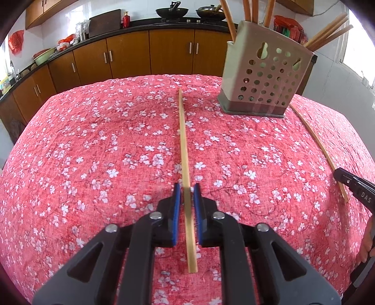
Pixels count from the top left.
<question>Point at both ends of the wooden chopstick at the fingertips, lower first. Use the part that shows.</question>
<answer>(193, 272) and (180, 88)</answer>
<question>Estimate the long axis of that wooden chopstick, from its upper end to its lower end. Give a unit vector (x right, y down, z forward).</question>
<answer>(0.07, 0.78, -0.63)</answer>
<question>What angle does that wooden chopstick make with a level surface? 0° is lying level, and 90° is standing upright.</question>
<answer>0 degrees.</answer>
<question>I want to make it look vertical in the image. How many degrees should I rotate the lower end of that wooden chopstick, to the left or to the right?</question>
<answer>Turn it 4 degrees left.</answer>
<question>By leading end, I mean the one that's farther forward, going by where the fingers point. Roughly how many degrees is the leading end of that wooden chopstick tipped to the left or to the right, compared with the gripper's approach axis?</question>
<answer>4 degrees left.</answer>
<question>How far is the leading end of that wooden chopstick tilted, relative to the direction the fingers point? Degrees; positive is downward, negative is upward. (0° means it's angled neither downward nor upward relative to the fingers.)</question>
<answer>-36</answer>
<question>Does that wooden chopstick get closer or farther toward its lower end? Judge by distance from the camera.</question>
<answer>Closer.</answer>
